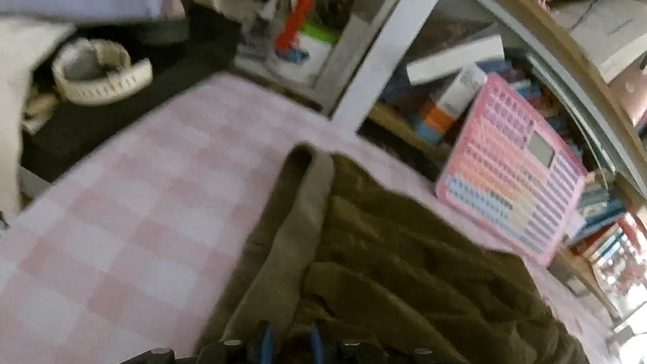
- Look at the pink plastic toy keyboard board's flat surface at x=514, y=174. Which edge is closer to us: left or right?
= left
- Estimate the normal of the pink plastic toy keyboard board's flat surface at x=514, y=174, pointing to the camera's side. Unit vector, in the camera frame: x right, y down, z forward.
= [0.16, 0.16, -0.97]
